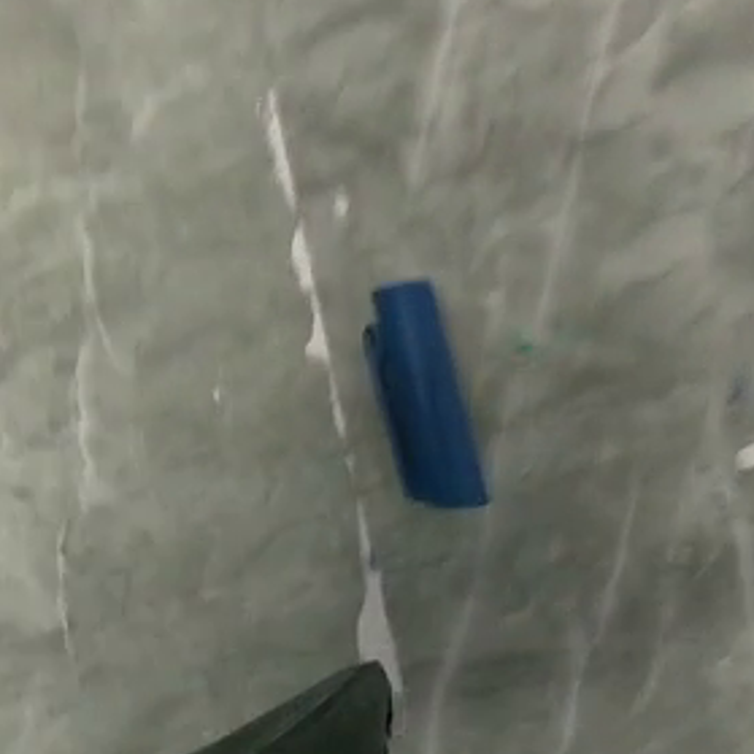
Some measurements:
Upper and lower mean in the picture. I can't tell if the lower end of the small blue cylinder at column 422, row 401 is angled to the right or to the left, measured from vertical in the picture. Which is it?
Right.

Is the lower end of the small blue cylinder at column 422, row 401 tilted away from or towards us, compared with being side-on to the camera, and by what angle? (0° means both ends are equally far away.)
4 deg away.

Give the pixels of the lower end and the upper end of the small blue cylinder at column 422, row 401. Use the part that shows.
column 449, row 514 and column 393, row 283

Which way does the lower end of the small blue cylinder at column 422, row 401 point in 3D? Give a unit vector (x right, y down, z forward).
[0.22, 0.97, 0.05]

